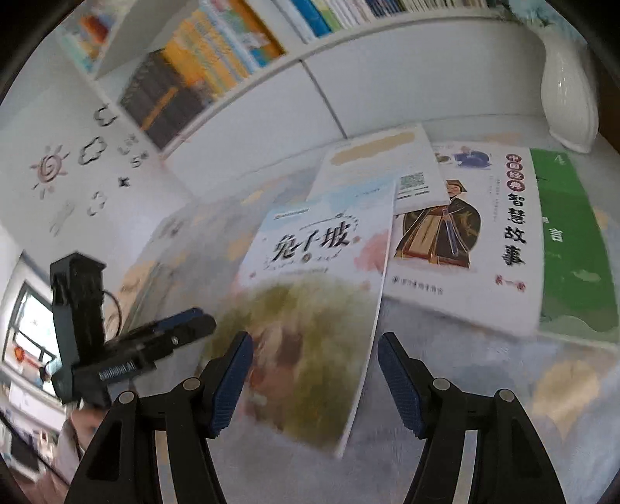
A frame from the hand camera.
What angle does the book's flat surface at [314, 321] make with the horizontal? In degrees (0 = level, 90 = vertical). 1°
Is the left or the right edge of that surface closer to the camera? right
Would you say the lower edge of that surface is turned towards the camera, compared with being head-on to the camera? yes
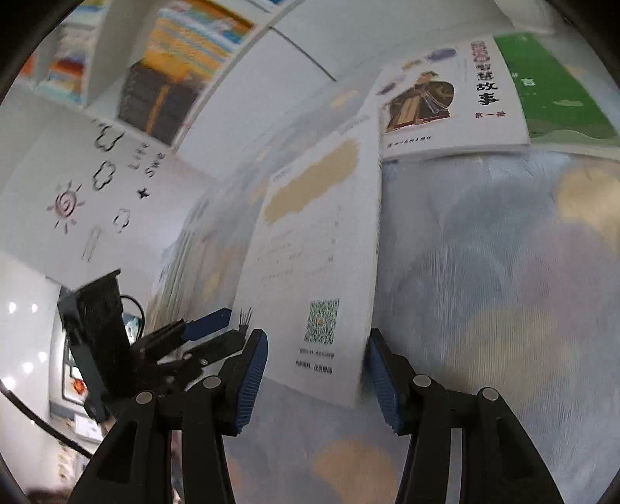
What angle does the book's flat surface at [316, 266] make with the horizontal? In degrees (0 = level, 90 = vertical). 2°
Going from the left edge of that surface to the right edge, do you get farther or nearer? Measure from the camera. nearer
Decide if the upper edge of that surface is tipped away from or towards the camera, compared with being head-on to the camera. away
